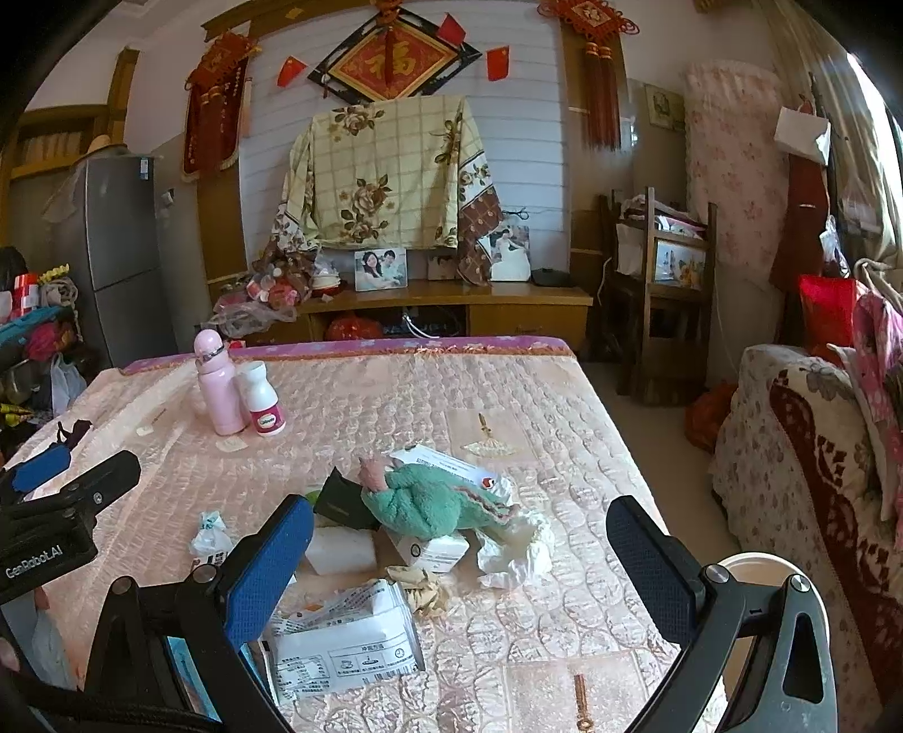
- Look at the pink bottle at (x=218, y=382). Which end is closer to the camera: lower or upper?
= upper
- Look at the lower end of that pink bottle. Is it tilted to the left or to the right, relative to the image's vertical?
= right
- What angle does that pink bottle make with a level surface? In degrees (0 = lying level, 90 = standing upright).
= 84°
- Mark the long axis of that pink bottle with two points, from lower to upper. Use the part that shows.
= (x=233, y=434) and (x=206, y=329)
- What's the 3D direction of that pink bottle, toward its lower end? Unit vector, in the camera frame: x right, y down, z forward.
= (0.06, 0.95, 0.30)
